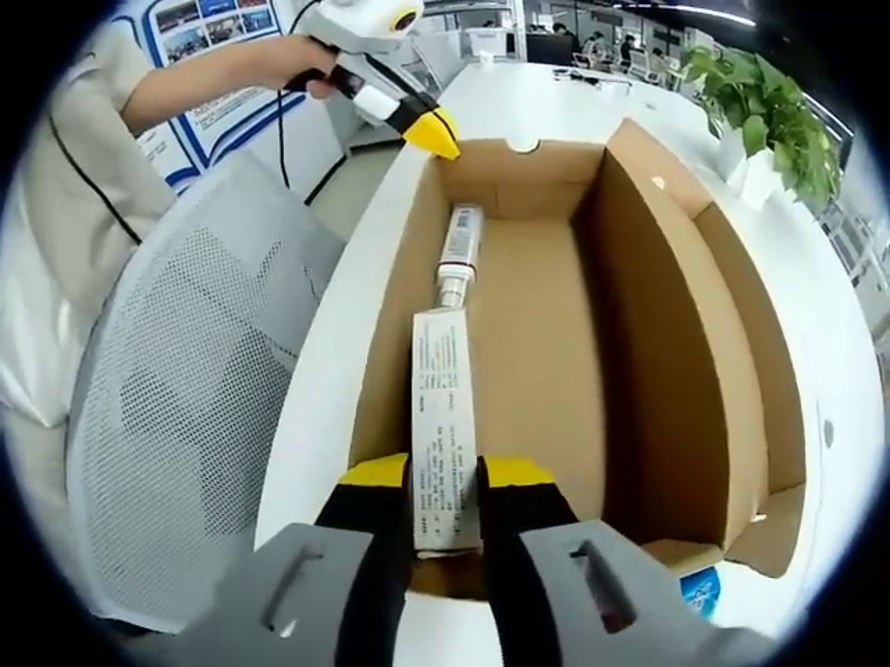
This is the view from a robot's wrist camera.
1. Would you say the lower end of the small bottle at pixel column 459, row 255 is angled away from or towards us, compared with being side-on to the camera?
towards
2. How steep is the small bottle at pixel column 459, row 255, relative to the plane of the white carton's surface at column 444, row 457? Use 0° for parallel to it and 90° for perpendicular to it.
5°
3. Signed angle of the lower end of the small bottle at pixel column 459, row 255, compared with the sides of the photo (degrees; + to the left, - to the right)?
12
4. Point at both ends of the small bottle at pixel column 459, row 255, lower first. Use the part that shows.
column 448, row 308 and column 471, row 203
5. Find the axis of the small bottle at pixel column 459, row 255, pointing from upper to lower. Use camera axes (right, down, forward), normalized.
[-0.19, 0.89, -0.42]
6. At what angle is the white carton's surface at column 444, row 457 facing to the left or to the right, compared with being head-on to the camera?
left by 7°
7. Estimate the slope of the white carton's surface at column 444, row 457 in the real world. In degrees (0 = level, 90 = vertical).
2°
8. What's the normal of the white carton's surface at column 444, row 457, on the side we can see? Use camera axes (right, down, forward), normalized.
[-0.12, -0.53, -0.84]
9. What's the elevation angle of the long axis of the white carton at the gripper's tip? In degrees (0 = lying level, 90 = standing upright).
1°
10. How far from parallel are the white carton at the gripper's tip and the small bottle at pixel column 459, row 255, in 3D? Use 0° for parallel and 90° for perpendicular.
13°
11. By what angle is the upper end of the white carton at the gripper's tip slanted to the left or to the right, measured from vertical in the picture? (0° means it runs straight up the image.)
0°
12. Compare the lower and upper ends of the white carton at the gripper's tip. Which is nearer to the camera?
lower
